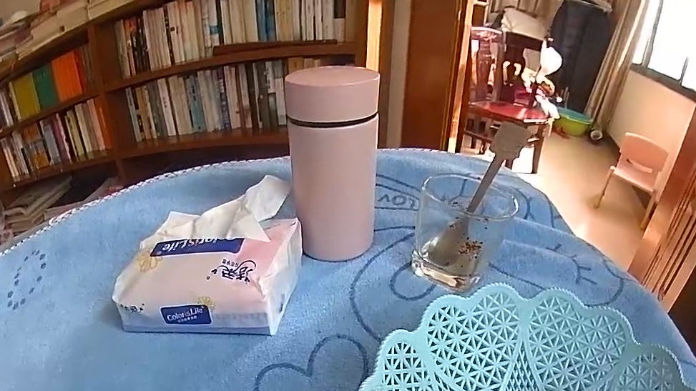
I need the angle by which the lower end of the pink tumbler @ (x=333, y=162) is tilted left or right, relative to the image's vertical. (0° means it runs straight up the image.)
Right by 2°.
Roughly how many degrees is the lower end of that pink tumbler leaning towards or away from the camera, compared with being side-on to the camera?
Away from the camera by 29°.
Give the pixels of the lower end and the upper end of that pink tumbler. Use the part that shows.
(x=338, y=261) and (x=330, y=66)
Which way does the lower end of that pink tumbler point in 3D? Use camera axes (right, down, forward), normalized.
[0.03, 0.85, 0.53]
